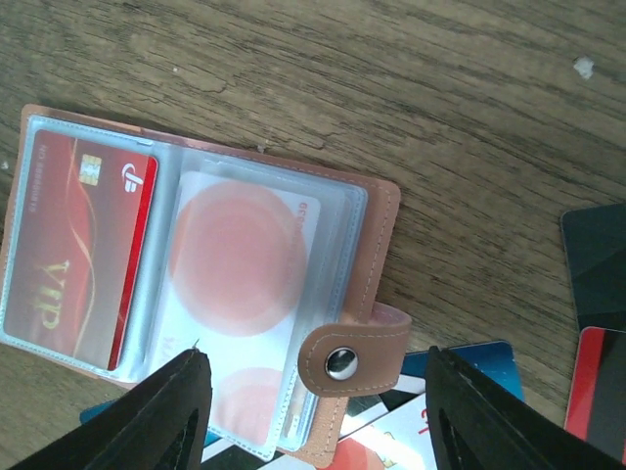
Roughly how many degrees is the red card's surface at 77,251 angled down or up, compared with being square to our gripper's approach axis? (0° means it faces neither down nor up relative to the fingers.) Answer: Up by 22 degrees
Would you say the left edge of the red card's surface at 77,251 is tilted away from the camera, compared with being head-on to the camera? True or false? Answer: True
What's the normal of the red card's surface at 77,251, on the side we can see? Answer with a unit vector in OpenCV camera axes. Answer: x=-0.18, y=0.05, z=-0.98
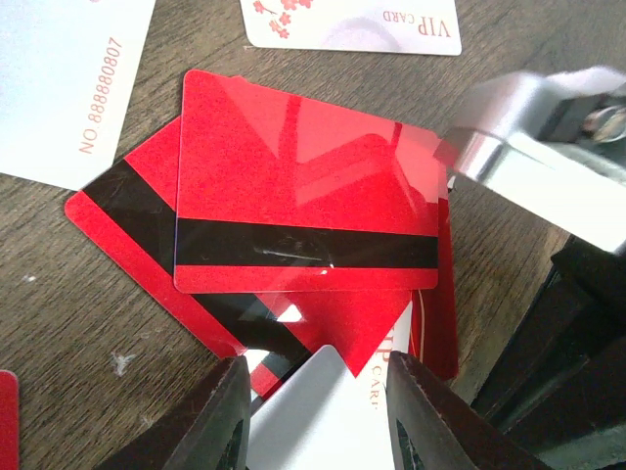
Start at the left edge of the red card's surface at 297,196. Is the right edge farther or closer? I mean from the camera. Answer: Farther
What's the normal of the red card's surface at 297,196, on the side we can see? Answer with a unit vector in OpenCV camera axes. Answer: x=0.50, y=-0.03, z=-0.87
